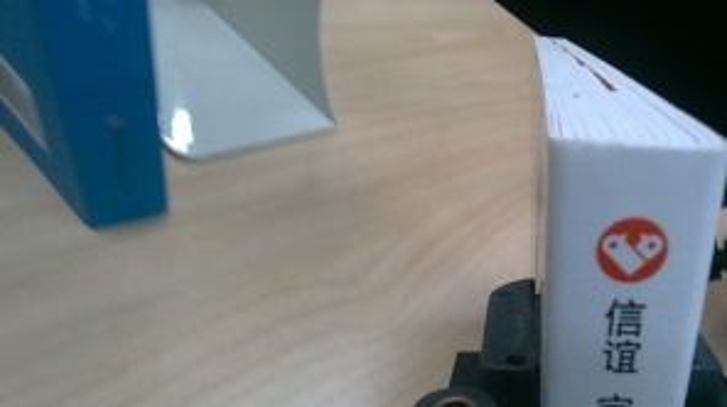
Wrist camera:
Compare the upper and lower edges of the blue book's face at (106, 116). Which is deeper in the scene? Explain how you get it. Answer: Normal (right, down, forward): (0.55, 0.64, -0.53)
Result: the lower edge
